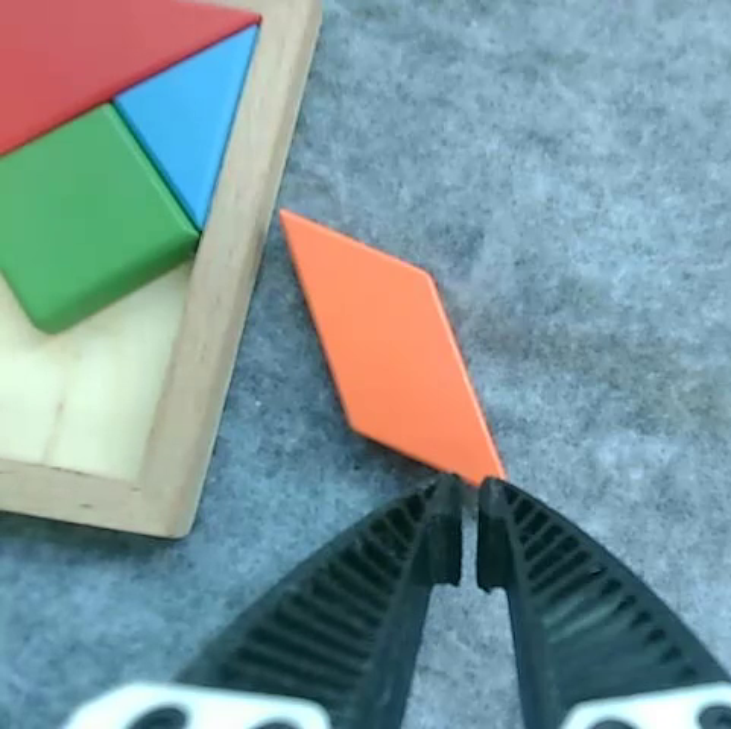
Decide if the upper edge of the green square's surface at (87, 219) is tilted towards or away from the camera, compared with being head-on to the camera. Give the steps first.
Normal (right, down, forward): x=-0.12, y=-0.20, z=-0.97
Result: away from the camera
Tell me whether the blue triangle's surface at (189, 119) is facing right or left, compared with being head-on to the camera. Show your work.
Normal (right, down, forward): x=-0.10, y=-0.21, z=-0.97
Result: left
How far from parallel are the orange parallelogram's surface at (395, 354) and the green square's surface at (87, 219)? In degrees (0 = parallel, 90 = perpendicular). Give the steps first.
Normal (right, down, forward): x=-0.11, y=-0.13, z=-0.99
Other normal: x=-0.12, y=-0.20, z=-0.97
Result: 4°
